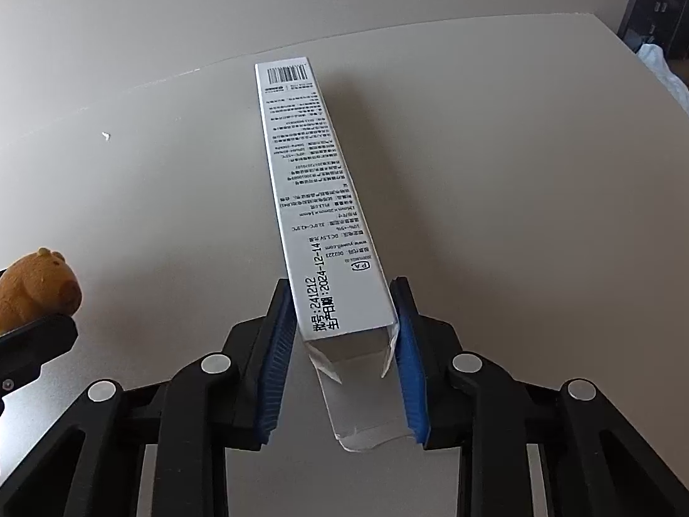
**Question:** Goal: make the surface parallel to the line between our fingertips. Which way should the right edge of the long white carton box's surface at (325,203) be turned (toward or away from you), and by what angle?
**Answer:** Turn it away from me by 1°.

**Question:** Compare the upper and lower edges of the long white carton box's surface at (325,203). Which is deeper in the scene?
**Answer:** Upper.

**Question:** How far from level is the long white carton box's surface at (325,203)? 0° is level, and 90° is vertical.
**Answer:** 7°.

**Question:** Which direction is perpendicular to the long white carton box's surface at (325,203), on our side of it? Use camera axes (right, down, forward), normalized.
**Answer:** x=0.00, y=-0.48, z=-0.88

